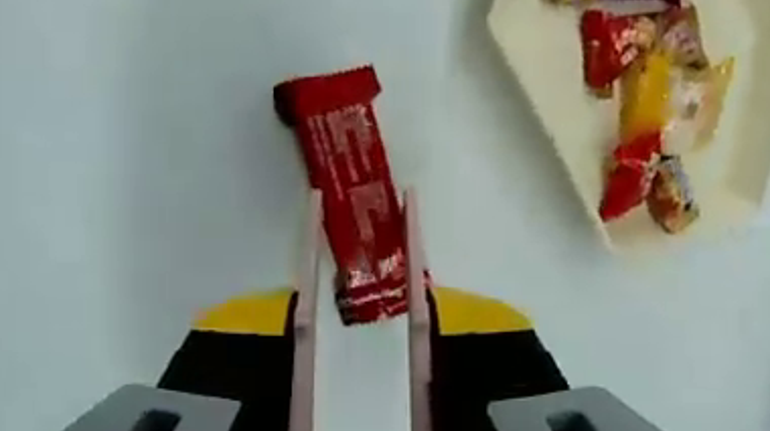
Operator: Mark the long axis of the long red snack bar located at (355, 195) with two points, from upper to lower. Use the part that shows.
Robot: (326, 72) and (385, 317)
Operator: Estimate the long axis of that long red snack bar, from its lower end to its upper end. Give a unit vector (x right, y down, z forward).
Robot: x=-0.23, y=-0.96, z=-0.16
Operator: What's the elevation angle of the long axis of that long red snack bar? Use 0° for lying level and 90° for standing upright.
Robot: 8°
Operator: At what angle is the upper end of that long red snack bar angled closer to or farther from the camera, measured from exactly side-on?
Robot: 6° closer to the camera
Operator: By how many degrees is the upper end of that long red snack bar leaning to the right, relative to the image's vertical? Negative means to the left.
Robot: -13
